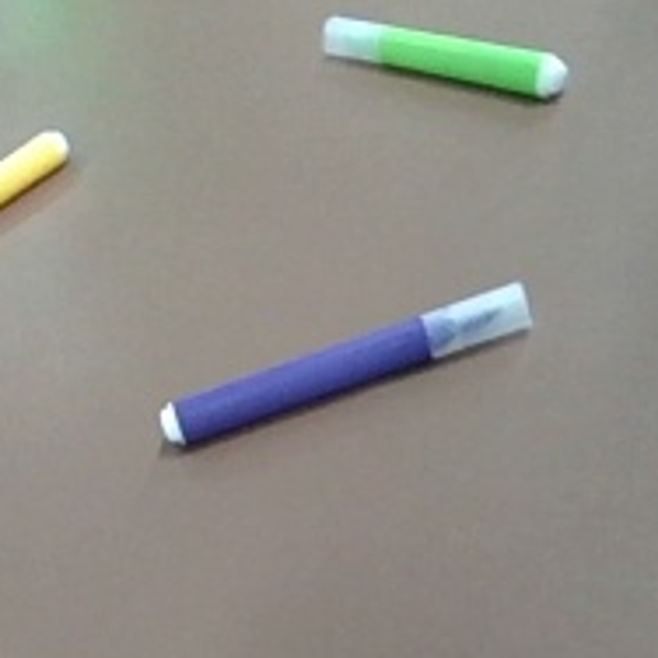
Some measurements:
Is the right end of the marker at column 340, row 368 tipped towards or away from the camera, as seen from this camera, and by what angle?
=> Away from the camera by 3 degrees.
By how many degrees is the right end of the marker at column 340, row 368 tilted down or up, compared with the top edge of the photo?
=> Up by 19 degrees.
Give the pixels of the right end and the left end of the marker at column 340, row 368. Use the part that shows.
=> column 527, row 303 and column 162, row 430
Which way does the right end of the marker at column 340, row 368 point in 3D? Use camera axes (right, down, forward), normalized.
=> [0.95, -0.31, 0.04]
